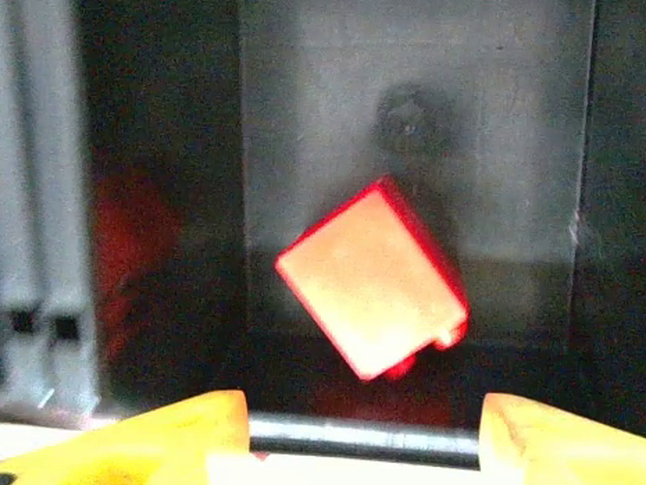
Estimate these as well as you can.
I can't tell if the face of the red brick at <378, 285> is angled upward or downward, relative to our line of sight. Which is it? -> down
